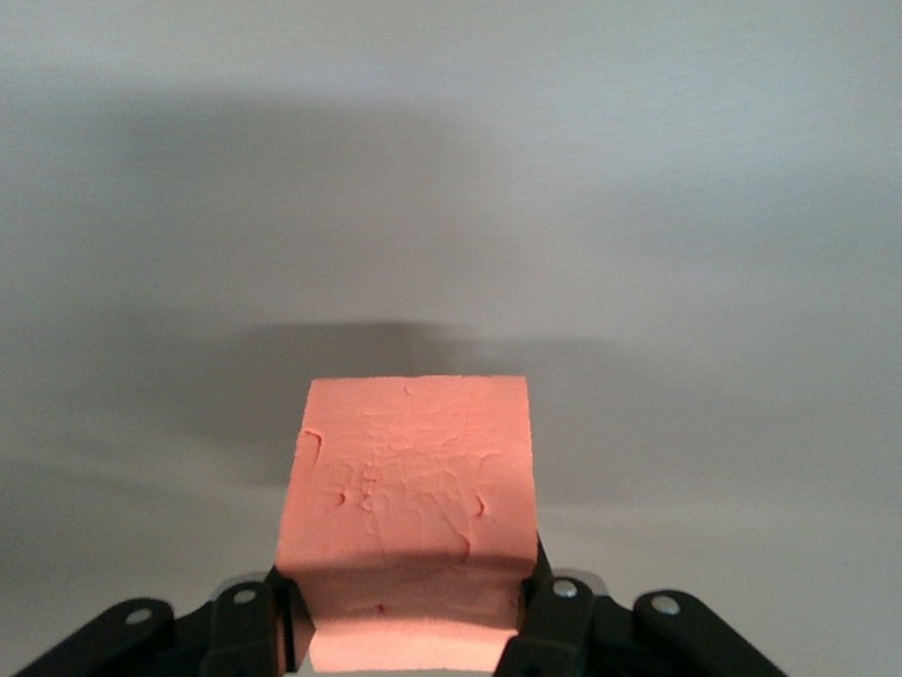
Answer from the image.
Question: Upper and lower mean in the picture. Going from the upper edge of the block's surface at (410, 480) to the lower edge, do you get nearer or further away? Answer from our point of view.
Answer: nearer

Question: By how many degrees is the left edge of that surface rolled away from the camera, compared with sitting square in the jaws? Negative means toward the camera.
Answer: 2

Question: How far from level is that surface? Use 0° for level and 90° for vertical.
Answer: 68°

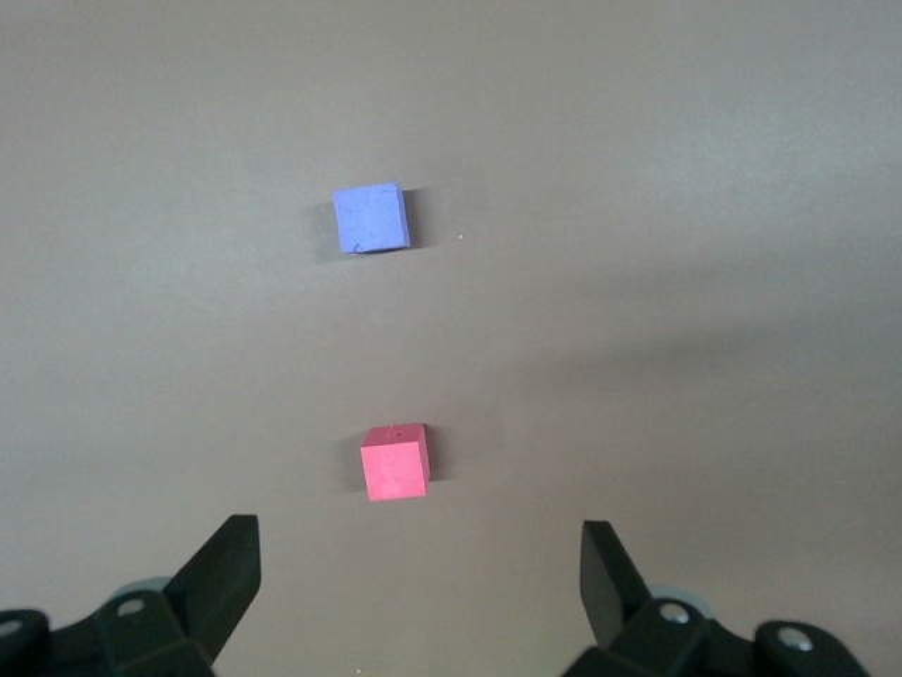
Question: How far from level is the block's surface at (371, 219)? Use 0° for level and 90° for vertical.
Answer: 2°

